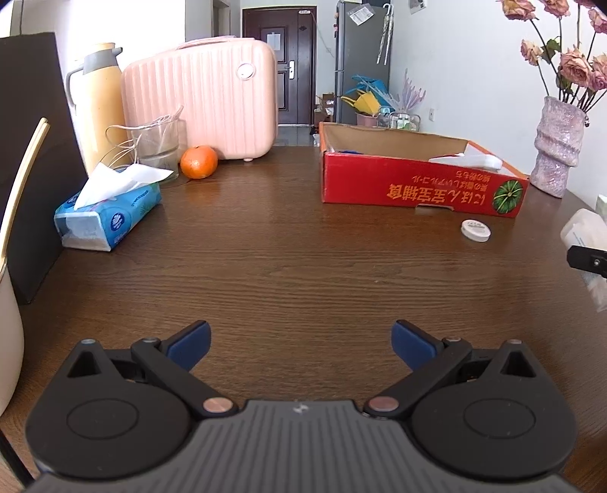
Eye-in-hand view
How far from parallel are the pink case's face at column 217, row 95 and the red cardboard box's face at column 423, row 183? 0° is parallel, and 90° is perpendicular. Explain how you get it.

Normal (right, down, forward): x=0.05, y=0.59, z=-0.81
Other normal: x=-0.04, y=0.62, z=-0.79
Result: 5 degrees

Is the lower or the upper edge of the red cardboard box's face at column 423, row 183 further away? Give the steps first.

Normal (right, down, forward): x=-0.04, y=0.62, z=-0.79
Result: lower

